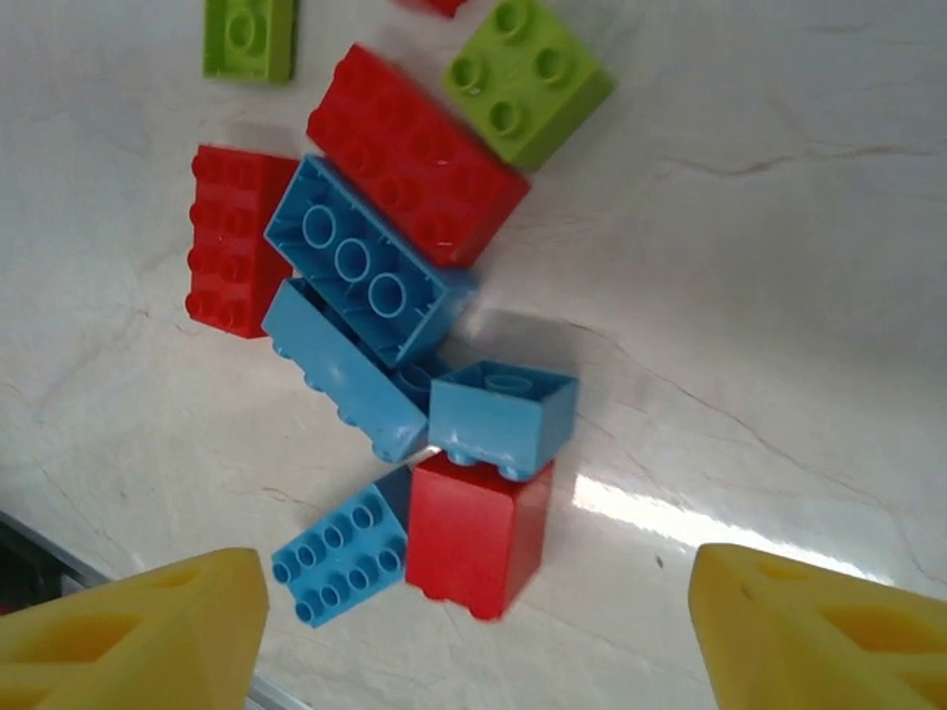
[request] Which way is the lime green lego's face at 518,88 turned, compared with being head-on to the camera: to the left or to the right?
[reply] Left
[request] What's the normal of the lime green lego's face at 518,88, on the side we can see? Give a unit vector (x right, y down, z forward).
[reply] [-0.44, 0.15, -0.88]
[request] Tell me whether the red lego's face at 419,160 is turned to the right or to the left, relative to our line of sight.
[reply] Left
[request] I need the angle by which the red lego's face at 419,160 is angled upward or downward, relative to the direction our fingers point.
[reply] Up by 17 degrees
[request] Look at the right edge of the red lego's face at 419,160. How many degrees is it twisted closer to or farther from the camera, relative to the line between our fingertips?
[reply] Closer by 26 degrees
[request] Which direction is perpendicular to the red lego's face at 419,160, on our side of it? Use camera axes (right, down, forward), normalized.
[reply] [-0.43, 0.15, -0.89]
